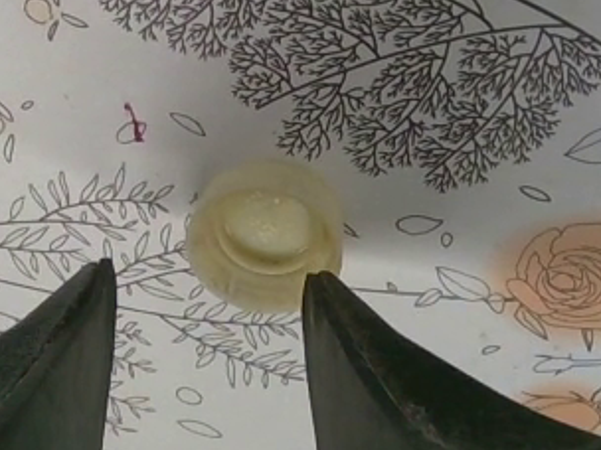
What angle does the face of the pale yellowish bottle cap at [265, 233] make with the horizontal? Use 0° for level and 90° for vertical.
13°.
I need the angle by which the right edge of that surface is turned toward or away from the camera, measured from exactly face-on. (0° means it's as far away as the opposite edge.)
6° toward the camera.
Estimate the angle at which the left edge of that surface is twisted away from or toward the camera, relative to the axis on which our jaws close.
9° away from the camera.
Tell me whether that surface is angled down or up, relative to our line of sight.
Down.
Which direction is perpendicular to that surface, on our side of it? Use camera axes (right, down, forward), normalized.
x=-0.06, y=0.36, z=-0.93
